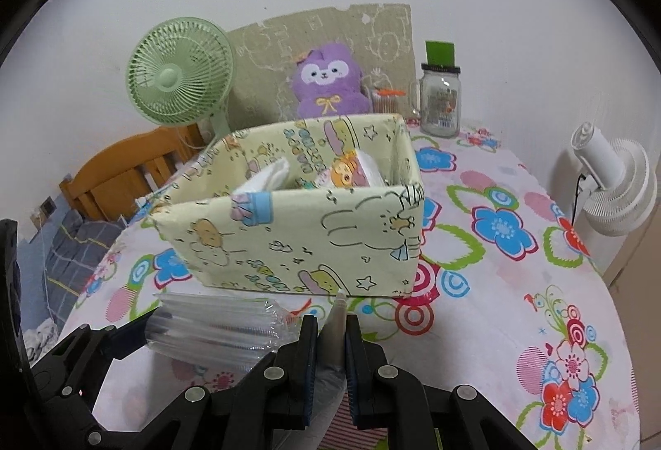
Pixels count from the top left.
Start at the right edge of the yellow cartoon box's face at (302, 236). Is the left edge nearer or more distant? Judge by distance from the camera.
more distant
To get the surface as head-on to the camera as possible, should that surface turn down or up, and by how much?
turn it 43 degrees up
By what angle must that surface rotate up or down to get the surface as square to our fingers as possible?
turn it 33 degrees up
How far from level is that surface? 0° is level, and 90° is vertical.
90 degrees
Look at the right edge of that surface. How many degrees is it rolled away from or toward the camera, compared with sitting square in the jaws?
7 degrees toward
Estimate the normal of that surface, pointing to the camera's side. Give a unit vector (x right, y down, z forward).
(-0.11, 0.64, -0.76)
